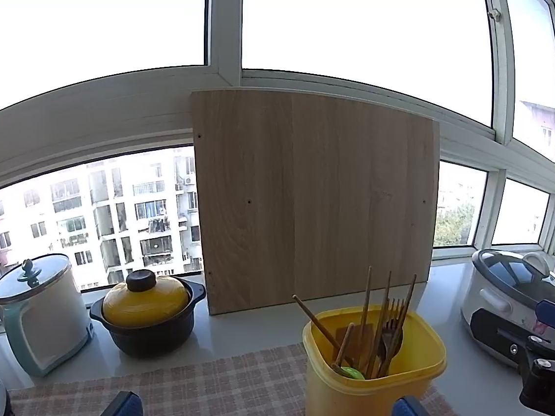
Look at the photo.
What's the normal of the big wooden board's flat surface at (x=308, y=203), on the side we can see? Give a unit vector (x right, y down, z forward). (0.32, 0.11, -0.94)
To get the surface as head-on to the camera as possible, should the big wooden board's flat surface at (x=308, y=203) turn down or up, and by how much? turn it up by 7°
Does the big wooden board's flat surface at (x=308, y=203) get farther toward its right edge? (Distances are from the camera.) yep
